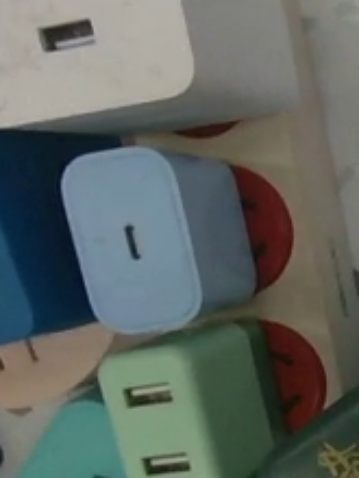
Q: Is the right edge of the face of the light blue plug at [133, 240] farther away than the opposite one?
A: no
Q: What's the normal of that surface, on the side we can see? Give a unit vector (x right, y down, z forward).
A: x=-0.37, y=0.05, z=-0.93
